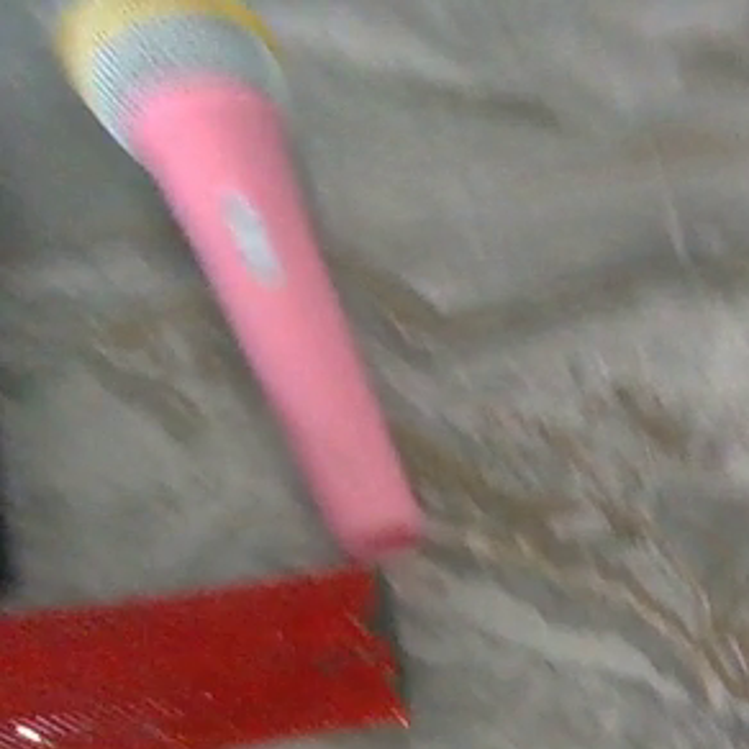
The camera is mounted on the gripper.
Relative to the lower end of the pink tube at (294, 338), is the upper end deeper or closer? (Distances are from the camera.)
Deeper
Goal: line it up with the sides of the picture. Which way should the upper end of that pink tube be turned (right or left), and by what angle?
Turn it right by 23°
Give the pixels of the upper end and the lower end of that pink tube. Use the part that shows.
(183, 79) and (387, 555)
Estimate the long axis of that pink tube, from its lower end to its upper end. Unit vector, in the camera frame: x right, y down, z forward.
[-0.31, -0.85, 0.43]
